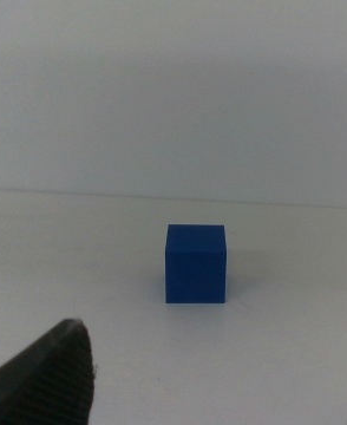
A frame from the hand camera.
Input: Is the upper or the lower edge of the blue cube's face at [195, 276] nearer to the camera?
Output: Upper
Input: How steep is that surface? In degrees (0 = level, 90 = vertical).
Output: 84°
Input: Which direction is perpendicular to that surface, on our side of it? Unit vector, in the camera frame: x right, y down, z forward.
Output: [-0.03, 0.48, -0.88]
